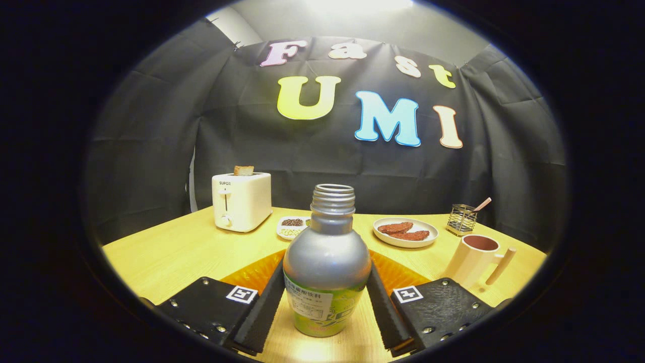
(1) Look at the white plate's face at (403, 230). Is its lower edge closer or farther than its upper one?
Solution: closer
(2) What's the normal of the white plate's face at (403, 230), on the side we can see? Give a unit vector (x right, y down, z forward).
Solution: [0.06, -0.99, -0.09]
